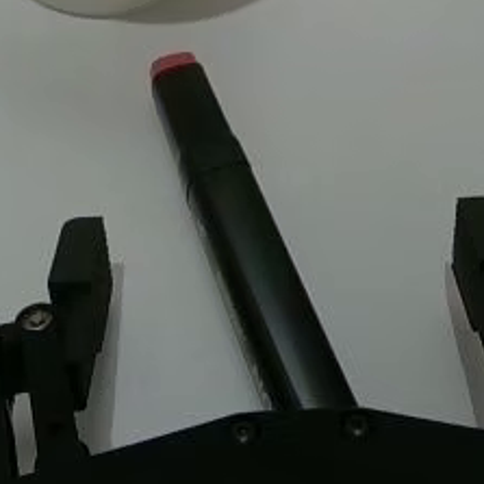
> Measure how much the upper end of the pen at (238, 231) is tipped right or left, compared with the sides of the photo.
22° left.
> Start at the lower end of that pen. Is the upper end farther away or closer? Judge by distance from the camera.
Farther away.
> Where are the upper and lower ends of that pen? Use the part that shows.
(167, 56) and (316, 423)
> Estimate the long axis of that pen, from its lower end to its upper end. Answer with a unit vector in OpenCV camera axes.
(-0.35, -0.84, 0.41)
